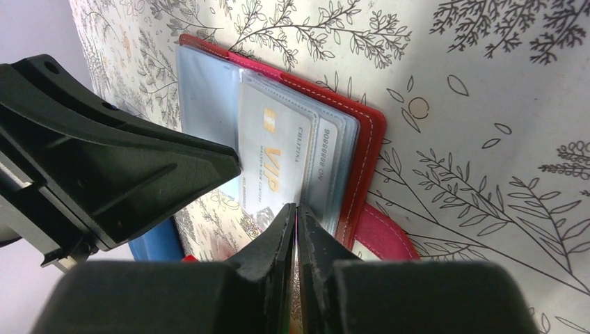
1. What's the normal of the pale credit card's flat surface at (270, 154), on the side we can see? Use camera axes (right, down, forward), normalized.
x=-0.73, y=0.31, z=-0.61
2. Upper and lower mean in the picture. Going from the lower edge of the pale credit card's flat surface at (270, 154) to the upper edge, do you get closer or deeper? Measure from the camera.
Closer.
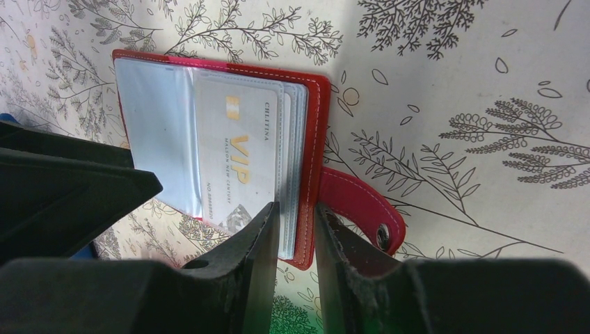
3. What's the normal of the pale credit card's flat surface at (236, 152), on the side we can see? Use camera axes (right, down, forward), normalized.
x=-0.52, y=0.30, z=-0.80
